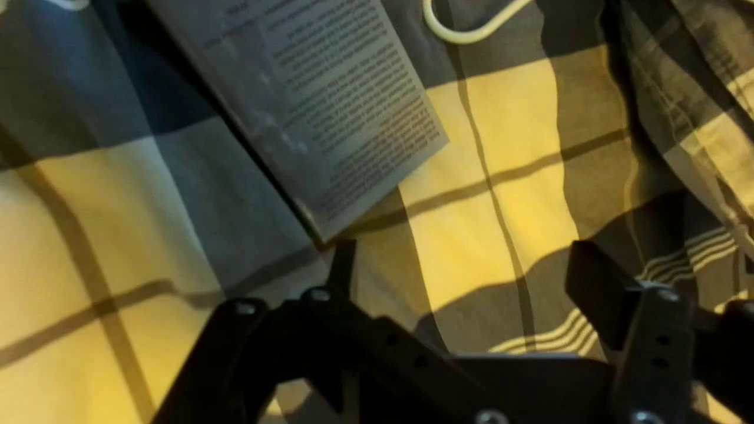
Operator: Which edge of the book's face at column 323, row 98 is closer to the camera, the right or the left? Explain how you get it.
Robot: Normal (right, down, forward): (0.56, 0.16, -0.82)
Result: left
